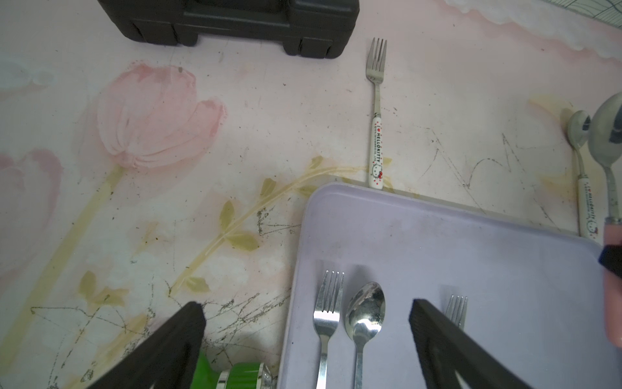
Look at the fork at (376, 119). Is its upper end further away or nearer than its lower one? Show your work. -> Ends: upper (376, 37); lower (376, 189)
Axis, lower to upper (right, down, forward): x=0.11, y=-0.94, z=0.32
Result: further away
